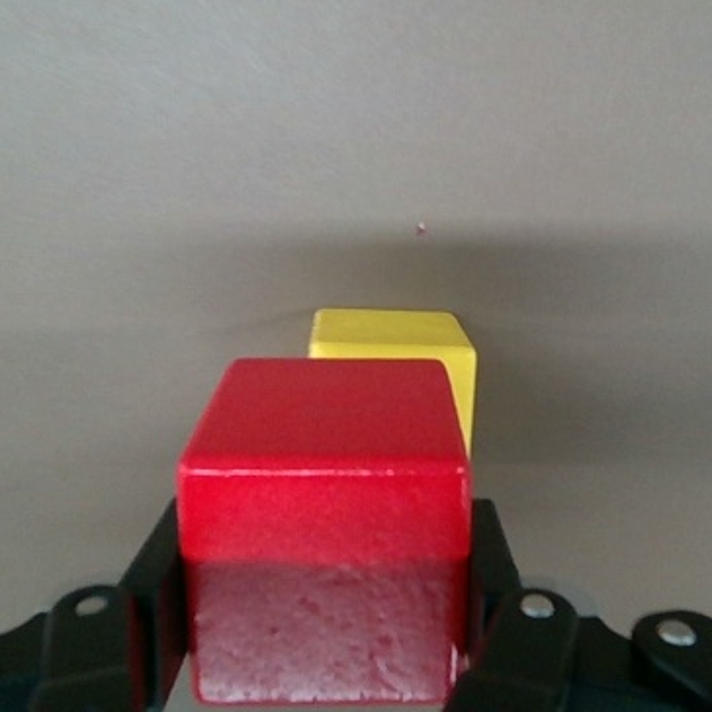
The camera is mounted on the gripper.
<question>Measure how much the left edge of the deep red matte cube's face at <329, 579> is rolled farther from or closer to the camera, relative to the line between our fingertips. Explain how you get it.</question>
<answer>Normal (right, down, forward): x=0.03, y=0.28, z=-0.96
Line between the fingertips: x=1.00, y=-0.02, z=-0.04
Result: closer by 3 degrees</answer>
